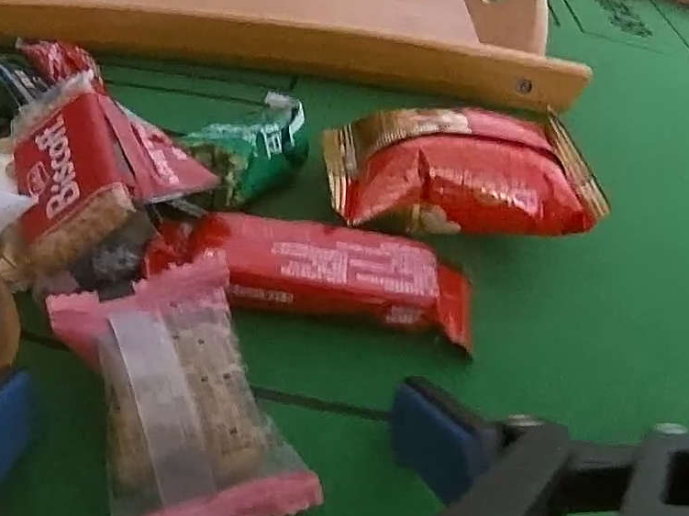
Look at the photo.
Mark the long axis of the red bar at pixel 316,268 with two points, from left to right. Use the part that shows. 152,227 and 480,308
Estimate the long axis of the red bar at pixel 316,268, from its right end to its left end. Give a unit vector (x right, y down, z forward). x=-0.97, y=-0.24, z=-0.02
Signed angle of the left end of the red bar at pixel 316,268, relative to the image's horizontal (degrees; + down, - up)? -14
